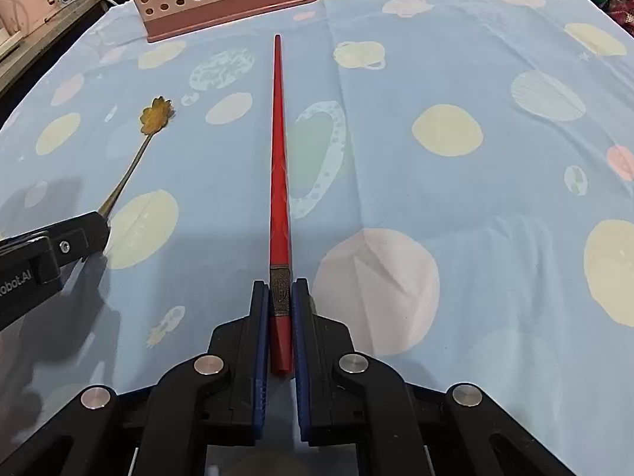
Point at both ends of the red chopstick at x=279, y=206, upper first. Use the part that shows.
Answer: x=277, y=34 and x=281, y=377
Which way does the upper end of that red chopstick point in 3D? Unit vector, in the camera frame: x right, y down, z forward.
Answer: (-0.07, -0.80, 0.59)
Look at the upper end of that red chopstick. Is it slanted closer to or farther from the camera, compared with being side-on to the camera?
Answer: Farther from the camera
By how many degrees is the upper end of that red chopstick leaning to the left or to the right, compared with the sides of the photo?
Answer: 1° to the left
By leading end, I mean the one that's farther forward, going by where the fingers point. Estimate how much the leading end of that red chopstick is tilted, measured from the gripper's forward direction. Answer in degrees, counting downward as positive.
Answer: -33
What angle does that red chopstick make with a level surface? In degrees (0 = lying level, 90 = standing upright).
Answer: 2°
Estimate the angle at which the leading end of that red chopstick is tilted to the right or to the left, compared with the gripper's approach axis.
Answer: 1° to the left
